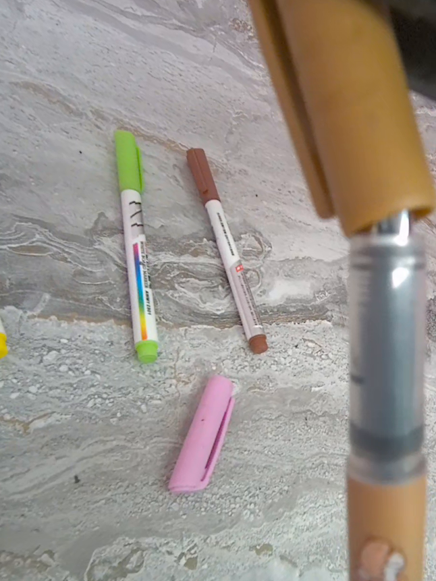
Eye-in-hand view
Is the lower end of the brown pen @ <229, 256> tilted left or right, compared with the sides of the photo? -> Right.
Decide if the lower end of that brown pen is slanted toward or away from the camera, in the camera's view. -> Toward the camera.
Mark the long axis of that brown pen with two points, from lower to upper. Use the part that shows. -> <261, 353> and <194, 148>
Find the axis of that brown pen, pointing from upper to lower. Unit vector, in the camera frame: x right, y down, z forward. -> (0.24, 0.83, -0.50)
